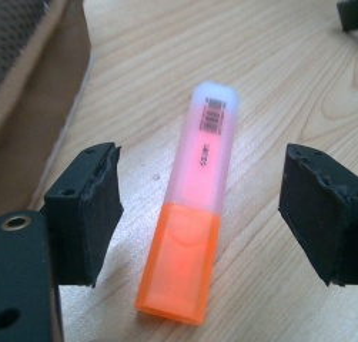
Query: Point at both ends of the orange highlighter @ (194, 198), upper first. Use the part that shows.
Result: (217, 83) and (170, 319)
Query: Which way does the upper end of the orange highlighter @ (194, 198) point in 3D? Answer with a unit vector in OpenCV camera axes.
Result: (0.20, -0.81, 0.55)
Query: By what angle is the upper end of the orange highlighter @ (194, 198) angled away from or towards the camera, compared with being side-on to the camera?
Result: 34 degrees away.
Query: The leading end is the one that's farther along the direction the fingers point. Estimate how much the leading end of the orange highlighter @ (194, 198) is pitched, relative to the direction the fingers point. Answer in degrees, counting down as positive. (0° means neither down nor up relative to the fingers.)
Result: -39
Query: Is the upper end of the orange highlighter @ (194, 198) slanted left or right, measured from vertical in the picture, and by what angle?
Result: 11 degrees right.
